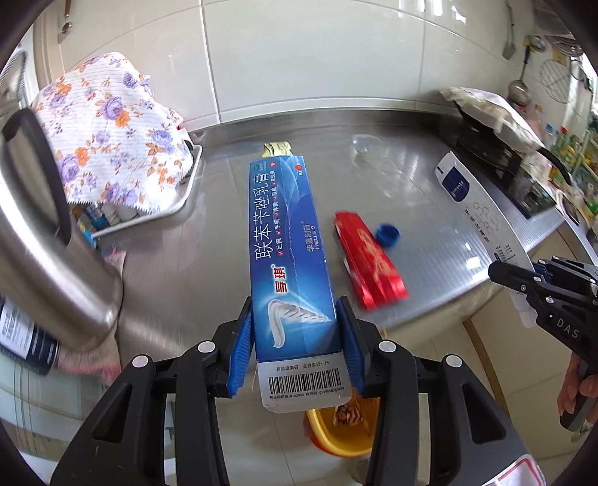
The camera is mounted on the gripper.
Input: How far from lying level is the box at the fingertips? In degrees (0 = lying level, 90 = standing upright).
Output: 10°
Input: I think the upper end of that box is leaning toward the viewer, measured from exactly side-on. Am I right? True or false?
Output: false
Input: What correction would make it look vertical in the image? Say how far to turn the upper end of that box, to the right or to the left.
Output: turn it to the right by 6°
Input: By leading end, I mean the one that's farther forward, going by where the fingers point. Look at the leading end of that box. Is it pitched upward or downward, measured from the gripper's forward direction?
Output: upward
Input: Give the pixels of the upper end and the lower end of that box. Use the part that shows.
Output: (279, 156) and (305, 410)
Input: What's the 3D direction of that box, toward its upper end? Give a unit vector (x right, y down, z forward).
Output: (-0.11, -0.85, 0.51)
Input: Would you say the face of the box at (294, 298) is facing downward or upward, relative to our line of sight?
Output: upward
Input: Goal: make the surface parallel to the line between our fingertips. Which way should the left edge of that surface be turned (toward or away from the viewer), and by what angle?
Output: turn it toward the viewer by 1°
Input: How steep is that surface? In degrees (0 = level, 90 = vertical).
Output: 11°
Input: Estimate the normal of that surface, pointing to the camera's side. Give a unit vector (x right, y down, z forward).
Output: (0.01, -0.51, -0.86)
